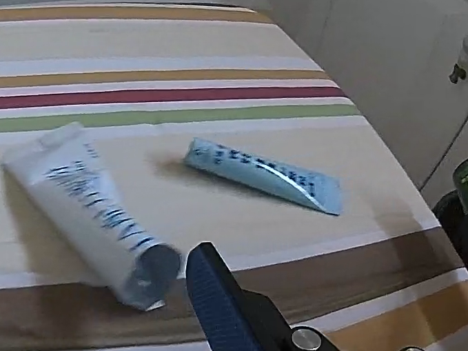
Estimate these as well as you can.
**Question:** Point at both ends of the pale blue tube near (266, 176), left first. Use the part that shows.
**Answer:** (186, 151) and (344, 202)

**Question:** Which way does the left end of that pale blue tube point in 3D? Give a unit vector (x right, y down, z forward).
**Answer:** (-0.91, -0.28, -0.30)

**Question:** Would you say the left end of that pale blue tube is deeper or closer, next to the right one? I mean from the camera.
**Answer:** Closer

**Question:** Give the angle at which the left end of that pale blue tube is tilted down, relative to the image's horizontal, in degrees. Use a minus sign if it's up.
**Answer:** -18

